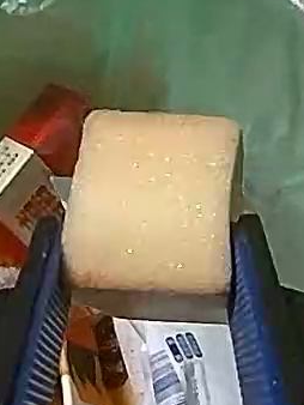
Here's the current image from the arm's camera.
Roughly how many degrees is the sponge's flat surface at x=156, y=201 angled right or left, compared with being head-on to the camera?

Right by 1 deg.

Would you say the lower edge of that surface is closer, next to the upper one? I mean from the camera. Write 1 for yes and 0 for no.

1

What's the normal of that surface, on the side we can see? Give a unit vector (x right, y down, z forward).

x=0.01, y=-0.47, z=-0.88

